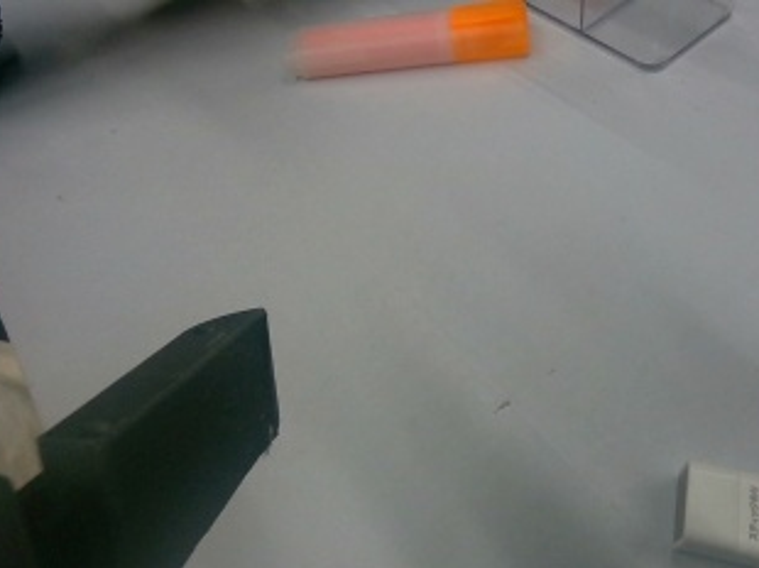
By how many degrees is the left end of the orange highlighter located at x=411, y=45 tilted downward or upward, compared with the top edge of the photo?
Downward by 3 deg
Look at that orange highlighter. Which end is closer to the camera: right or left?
The right end
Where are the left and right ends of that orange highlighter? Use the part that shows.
x=289, y=52 and x=529, y=38
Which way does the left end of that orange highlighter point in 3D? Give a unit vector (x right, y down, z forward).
(-0.96, 0.01, 0.29)
